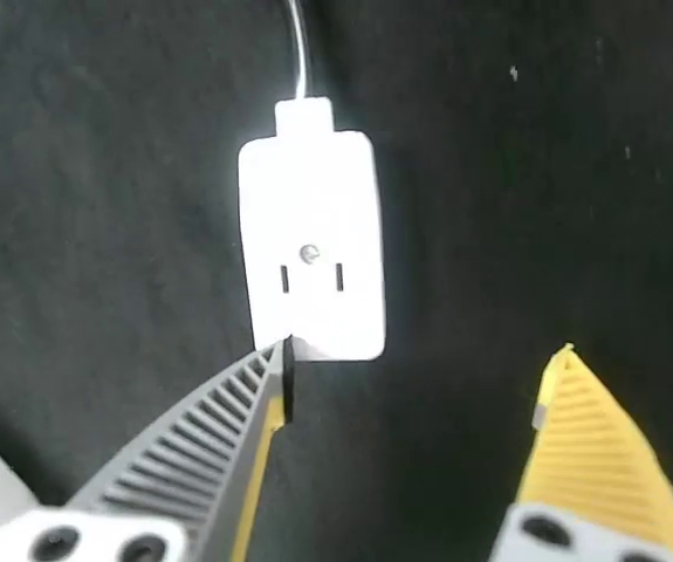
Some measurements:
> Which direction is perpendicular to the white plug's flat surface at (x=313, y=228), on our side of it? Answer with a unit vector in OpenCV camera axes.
x=-0.20, y=0.16, z=-0.97
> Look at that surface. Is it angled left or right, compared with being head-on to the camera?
left
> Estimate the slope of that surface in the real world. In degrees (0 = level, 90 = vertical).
12°
